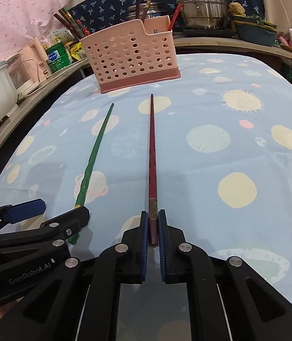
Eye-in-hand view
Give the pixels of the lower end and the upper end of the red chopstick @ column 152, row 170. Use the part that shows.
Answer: column 153, row 247 and column 151, row 94
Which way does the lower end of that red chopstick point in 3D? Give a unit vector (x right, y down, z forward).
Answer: x=-0.02, y=0.77, z=-0.64
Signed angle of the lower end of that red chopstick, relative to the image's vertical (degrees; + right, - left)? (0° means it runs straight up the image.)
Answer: 1
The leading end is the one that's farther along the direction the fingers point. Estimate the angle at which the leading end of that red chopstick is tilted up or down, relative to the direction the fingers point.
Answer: 37 degrees up
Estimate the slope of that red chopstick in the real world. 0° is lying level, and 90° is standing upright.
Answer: 1 degree
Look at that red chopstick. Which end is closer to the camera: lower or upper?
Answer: lower
